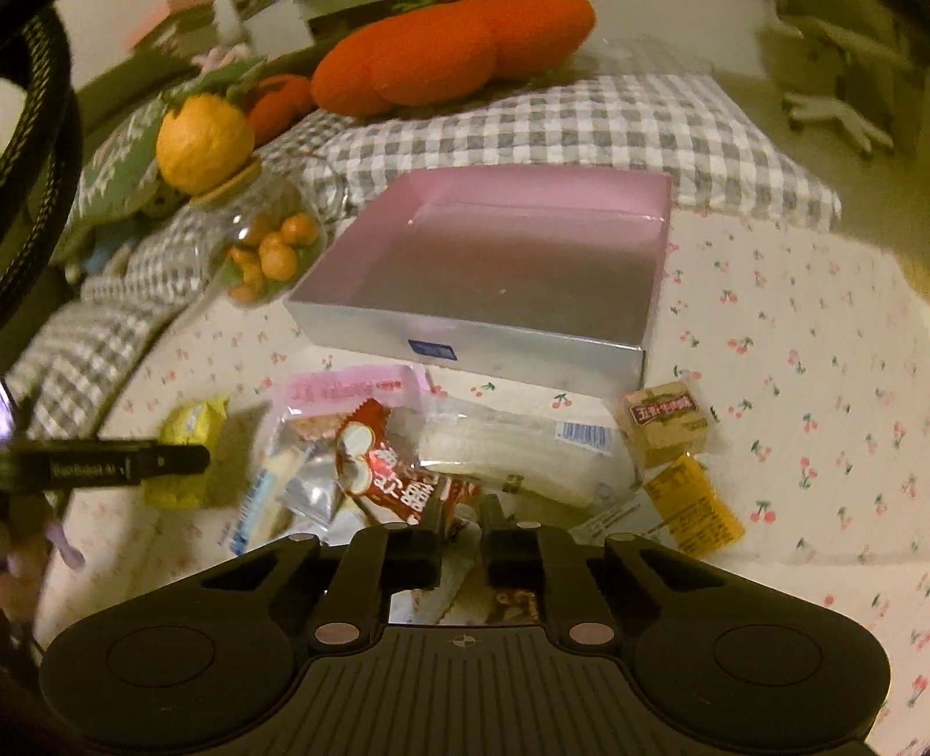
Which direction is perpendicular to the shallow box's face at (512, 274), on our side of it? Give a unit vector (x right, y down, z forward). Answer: [-0.24, -0.60, -0.76]
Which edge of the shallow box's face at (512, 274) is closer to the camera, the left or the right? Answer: The right edge.
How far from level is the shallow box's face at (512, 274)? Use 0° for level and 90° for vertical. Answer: 0 deg.
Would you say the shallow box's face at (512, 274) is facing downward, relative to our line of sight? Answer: No.
